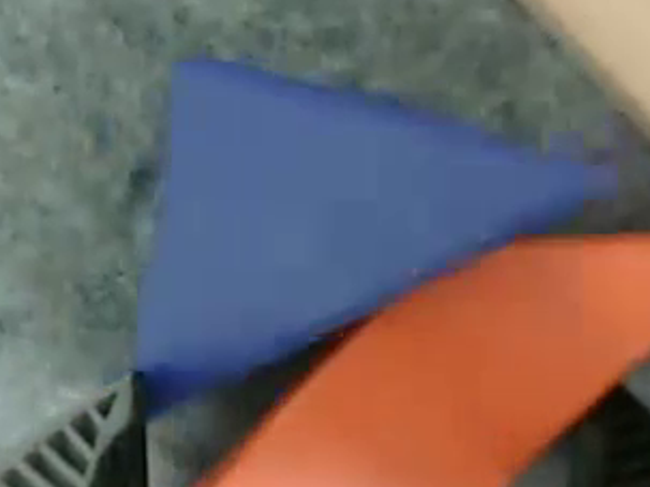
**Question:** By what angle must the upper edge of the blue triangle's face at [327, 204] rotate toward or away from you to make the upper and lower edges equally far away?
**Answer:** Turn it away from me by 1 degree

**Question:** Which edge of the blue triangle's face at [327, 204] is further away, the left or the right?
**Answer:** The left edge

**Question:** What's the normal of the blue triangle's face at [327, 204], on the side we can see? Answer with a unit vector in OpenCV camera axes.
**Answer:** (-0.39, 0.06, -0.92)

